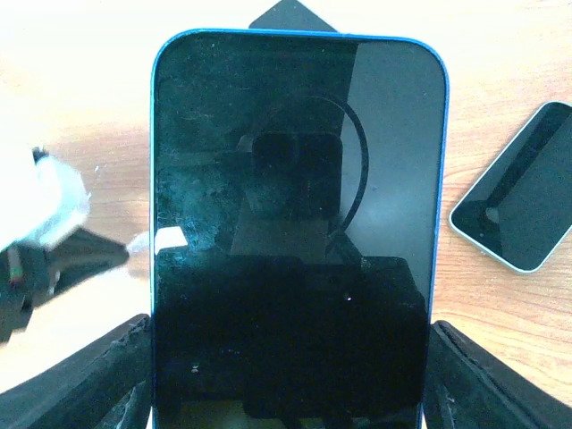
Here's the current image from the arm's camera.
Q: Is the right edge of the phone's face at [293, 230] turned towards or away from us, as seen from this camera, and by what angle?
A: 4 degrees away.
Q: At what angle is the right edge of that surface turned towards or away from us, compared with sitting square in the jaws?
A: 4 degrees away.
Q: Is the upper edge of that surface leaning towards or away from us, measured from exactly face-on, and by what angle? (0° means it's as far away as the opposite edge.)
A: 7 degrees towards.
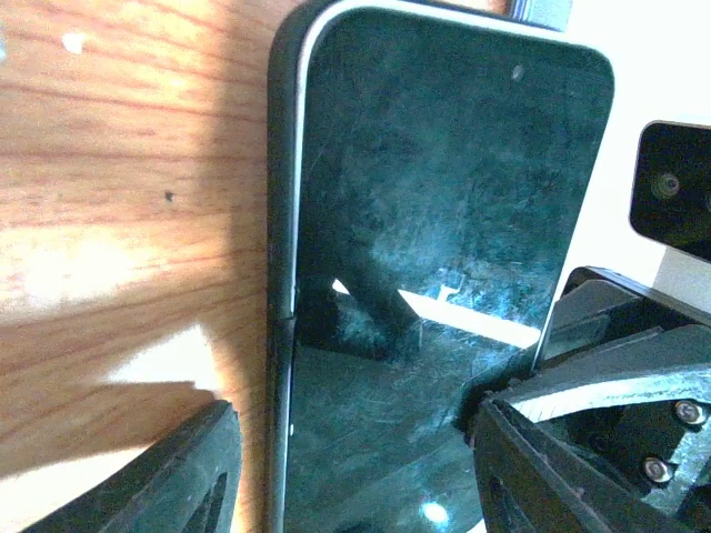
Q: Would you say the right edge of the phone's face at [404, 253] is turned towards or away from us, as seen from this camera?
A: Away.
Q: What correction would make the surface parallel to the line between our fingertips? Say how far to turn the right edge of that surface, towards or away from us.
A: Turn it 23 degrees towards us.
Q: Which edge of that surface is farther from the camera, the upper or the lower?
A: Lower.
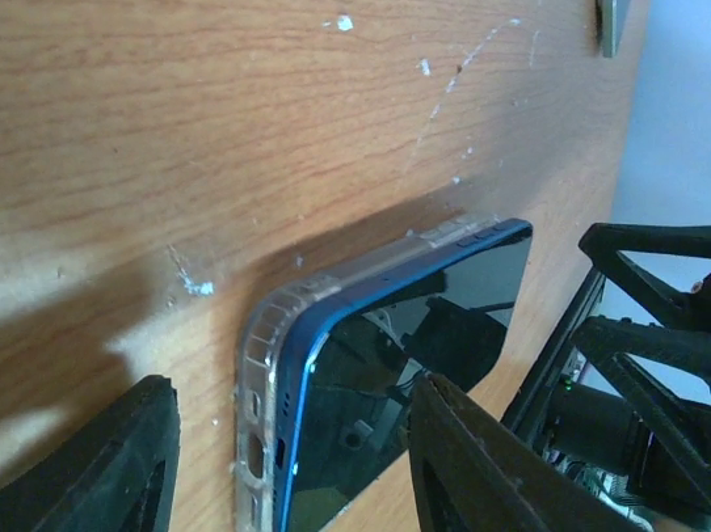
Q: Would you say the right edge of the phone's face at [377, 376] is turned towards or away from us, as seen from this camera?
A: Away.
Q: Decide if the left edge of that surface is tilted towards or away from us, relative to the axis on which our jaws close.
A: Towards.
